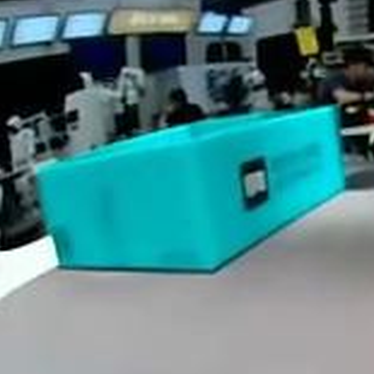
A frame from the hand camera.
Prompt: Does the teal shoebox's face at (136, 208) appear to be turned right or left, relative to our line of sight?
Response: Left

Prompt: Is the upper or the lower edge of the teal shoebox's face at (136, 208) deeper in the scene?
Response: Lower

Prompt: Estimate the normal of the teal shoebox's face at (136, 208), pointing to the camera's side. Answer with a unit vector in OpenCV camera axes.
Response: [-0.62, 0.24, -0.74]

